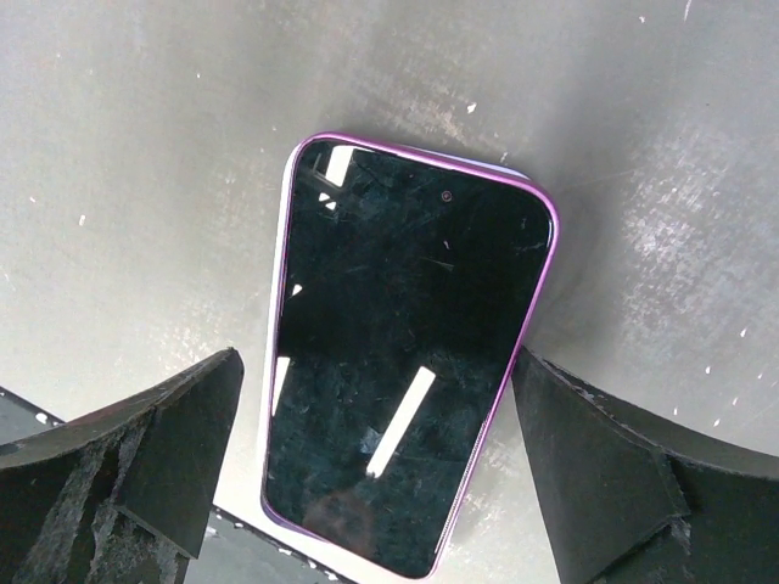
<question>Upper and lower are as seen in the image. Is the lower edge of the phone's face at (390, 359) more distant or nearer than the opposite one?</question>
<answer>More distant</answer>
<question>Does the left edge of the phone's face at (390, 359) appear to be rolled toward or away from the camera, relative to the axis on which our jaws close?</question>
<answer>Away</answer>
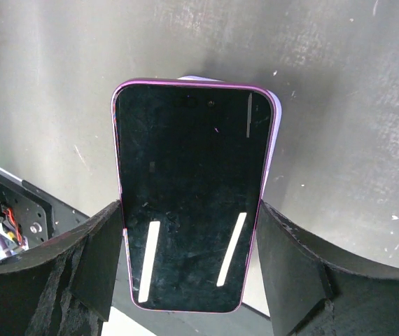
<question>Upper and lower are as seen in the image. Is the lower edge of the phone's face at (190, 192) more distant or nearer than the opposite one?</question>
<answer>More distant</answer>
